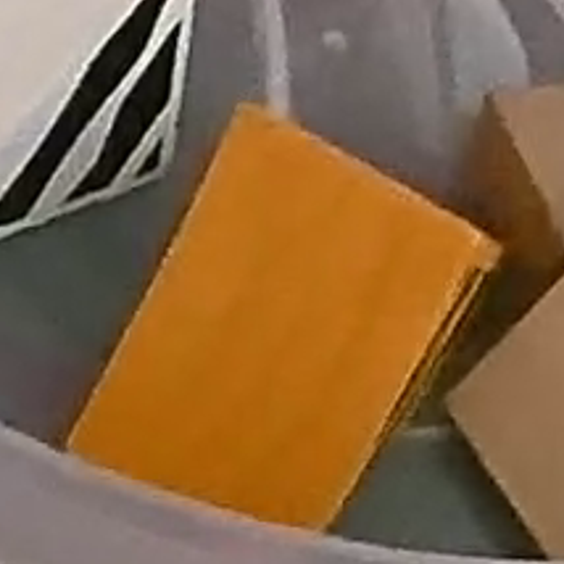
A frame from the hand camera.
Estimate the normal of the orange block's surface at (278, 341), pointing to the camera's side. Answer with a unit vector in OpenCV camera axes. x=-0.12, y=0.00, z=-0.99
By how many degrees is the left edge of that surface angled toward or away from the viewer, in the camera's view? Away by 7°.
